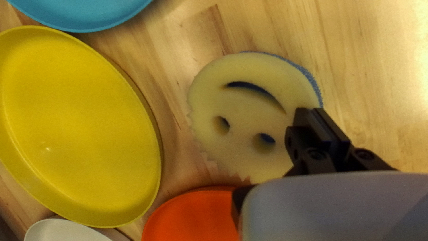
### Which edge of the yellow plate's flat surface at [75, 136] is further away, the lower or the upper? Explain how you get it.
Normal (right, down, forward): [-0.27, 0.35, -0.90]
Result: the lower edge

